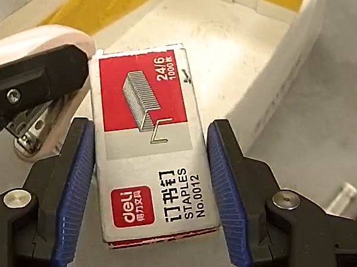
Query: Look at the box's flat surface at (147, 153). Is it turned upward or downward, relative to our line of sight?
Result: up
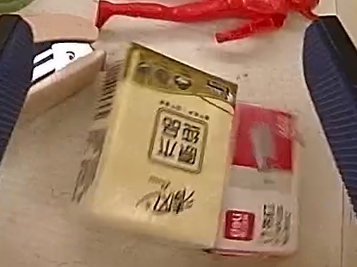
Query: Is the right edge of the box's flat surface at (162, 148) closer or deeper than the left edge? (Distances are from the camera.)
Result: deeper
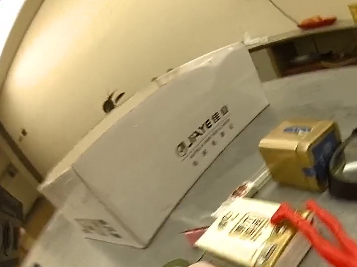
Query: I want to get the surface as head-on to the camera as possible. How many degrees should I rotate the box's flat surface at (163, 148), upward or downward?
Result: turn it down by 7 degrees
